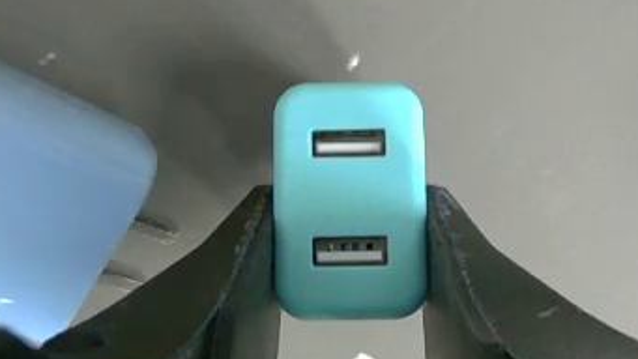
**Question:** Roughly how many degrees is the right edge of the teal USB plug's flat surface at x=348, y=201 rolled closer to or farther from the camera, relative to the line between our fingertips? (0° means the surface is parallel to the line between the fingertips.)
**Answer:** farther by 2°

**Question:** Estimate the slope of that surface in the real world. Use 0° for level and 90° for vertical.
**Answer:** 41°

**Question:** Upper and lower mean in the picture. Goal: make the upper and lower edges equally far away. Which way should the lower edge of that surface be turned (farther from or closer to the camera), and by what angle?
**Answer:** 0°

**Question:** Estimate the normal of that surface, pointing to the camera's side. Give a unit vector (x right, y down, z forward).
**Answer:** x=-0.03, y=-0.04, z=-1.00

